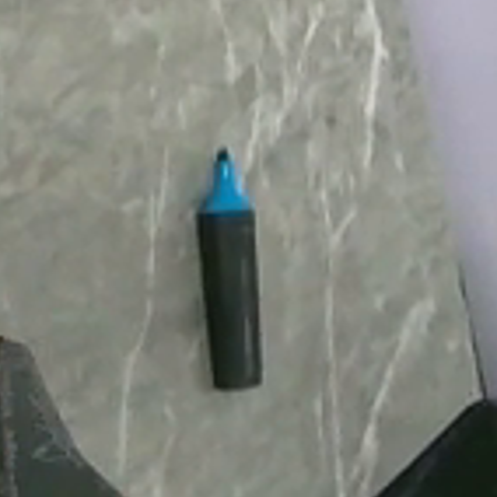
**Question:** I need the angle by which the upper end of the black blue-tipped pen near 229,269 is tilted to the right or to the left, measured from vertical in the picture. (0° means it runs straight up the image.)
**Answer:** To the left by 4 deg

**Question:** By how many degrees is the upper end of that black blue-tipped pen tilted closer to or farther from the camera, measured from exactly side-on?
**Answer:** 0 deg

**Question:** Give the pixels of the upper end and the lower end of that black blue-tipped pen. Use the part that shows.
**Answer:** 221,149 and 238,390

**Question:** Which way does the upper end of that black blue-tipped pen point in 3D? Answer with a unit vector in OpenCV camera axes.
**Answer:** (-0.07, -1.00, 0.02)

